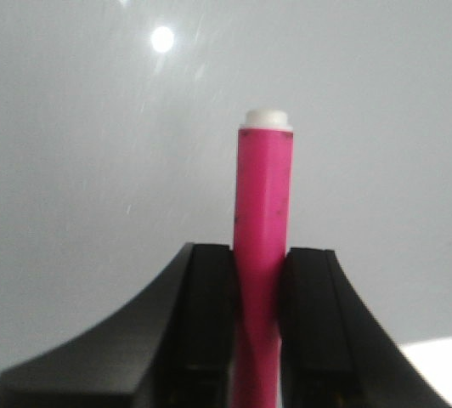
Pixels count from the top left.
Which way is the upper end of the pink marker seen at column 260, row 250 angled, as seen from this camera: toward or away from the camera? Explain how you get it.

Ends: upper column 263, row 110; lower column 257, row 407
Axis, lower to upper (right, down, forward): (0.01, -0.99, -0.15)
Result: toward

